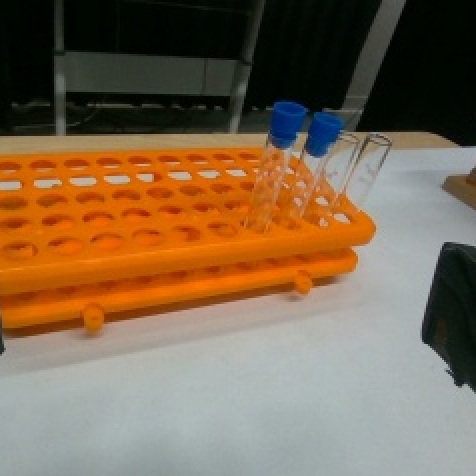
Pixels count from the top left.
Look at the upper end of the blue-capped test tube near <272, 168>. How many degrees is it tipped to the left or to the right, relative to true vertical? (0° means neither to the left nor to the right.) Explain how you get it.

Ends: upper <291, 102>; lower <255, 231>
Axis, lower to upper (right, down, forward): (0.19, -0.75, -0.63)
Up: (0.22, -0.81, -0.55)
Result: Left by 1 degree.

